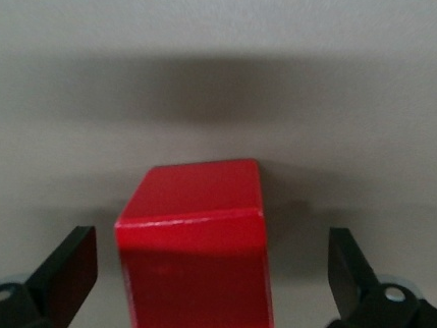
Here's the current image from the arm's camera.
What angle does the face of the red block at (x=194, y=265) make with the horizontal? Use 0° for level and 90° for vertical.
1°

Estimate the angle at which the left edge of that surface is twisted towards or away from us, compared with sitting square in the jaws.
towards by 1°

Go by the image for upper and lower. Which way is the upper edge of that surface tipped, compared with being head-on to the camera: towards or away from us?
towards

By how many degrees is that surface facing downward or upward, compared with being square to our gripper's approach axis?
down by 4°

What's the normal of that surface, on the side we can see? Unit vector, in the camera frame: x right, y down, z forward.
x=-0.03, y=0.35, z=-0.94

